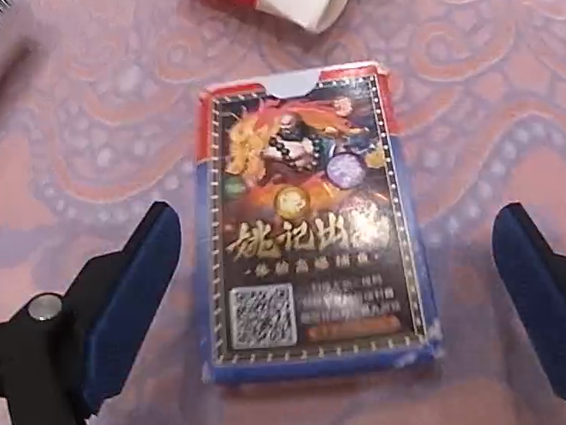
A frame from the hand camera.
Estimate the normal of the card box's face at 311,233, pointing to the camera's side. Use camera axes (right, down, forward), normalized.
x=-0.20, y=-0.35, z=-0.92
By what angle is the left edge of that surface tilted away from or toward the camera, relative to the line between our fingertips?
5 degrees away
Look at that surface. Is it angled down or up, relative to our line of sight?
up
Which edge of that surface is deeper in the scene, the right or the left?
left
